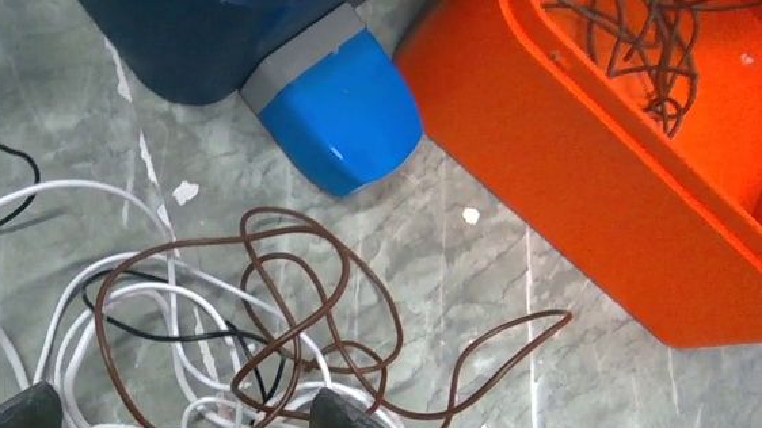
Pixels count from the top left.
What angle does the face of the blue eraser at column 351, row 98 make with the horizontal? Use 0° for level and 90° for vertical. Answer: 4 degrees
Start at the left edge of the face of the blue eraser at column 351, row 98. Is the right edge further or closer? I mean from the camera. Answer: further
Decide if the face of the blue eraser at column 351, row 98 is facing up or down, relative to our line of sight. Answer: up
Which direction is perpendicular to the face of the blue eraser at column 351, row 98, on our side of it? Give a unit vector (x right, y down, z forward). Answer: (0.57, -0.22, -0.79)
